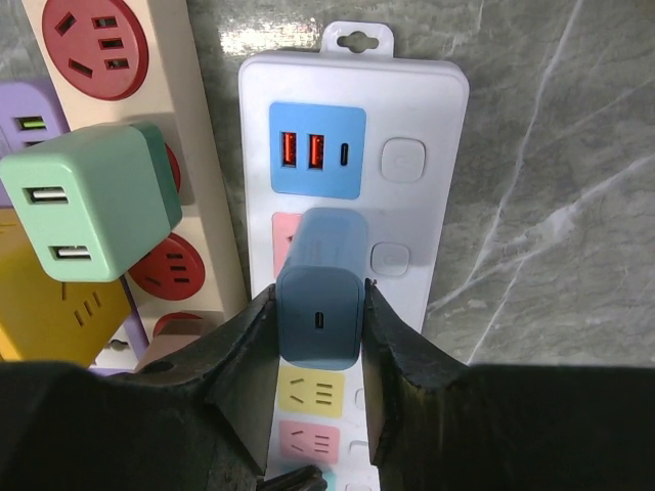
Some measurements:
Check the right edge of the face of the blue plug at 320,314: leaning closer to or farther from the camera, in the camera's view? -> Closer
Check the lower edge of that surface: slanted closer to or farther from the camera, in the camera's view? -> Farther
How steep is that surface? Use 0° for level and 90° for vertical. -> 2°
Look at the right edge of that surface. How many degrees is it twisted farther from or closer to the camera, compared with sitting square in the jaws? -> Closer by 6°
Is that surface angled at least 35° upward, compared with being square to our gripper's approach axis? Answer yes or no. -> No
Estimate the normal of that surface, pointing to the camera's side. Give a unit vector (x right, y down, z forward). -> [-0.13, 0.44, -0.89]
